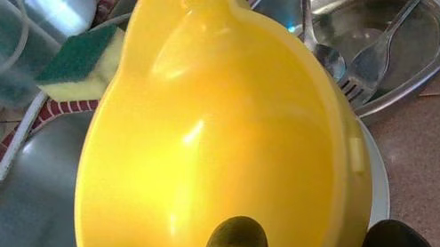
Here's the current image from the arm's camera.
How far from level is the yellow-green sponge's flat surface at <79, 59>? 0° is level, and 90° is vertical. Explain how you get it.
Normal (right, down, forward): x=-0.51, y=-0.59, z=-0.62
Up: x=-0.52, y=-0.59, z=-0.62
Result: 1 degree
